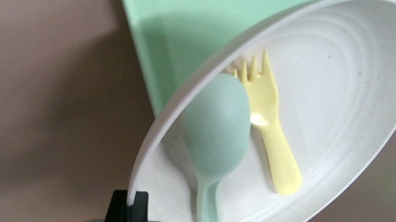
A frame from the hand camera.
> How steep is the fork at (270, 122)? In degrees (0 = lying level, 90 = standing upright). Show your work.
Ends: lower (292, 194); upper (249, 55)
Axis, upper to lower (right, down, forward): (0.34, 0.79, 0.52)
Up: (0.45, 0.42, -0.79)
Result: 4 degrees
